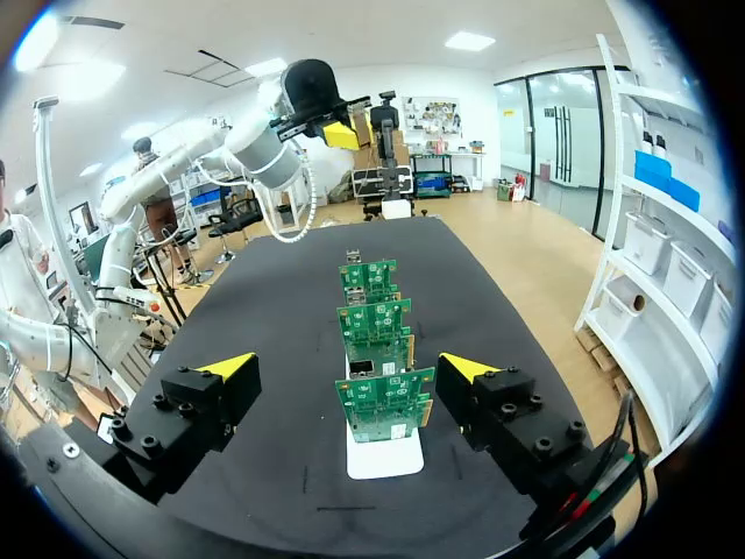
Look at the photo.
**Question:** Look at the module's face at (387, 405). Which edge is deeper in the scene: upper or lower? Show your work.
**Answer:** Normal (right, down, forward): x=0.10, y=0.51, z=-0.85
Result: Lower

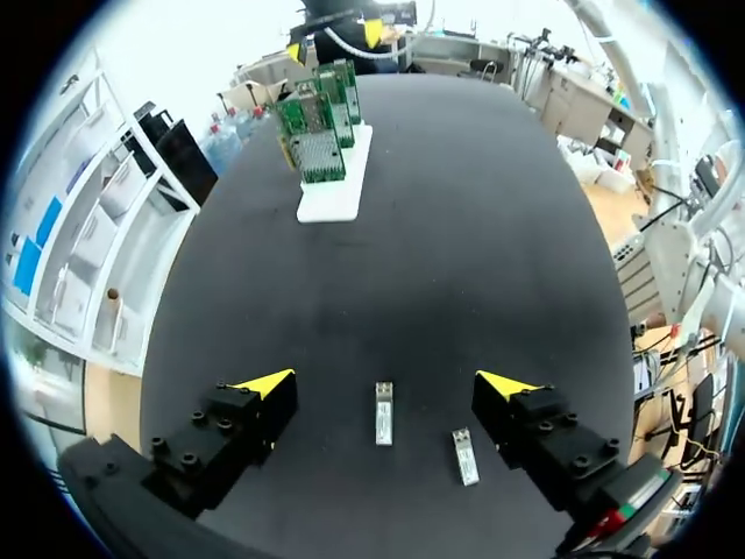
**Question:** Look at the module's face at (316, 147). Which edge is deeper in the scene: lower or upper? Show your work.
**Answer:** Normal (right, down, forward): x=-0.03, y=0.89, z=-0.45
Result: Lower

